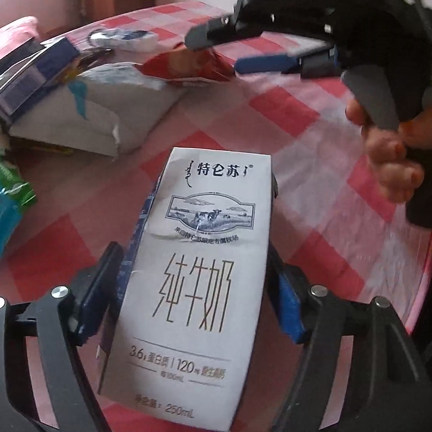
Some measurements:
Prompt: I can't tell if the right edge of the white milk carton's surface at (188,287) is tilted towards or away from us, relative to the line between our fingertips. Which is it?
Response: towards

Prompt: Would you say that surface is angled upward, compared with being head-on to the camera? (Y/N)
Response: Y

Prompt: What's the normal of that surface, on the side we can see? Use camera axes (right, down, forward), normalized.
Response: [-0.04, -0.50, -0.86]

